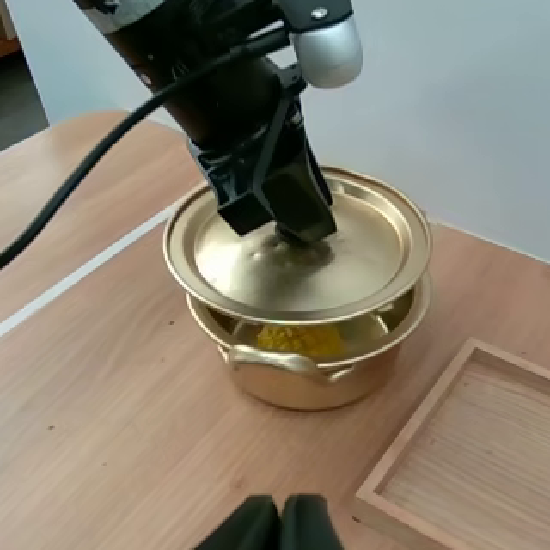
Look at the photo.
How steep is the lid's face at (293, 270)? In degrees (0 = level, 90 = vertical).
3 degrees
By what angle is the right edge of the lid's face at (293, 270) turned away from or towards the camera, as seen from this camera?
Away by 2 degrees
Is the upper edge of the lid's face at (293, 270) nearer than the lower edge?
No
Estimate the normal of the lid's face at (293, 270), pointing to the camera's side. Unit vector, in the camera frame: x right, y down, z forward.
x=0.00, y=-0.76, z=-0.65
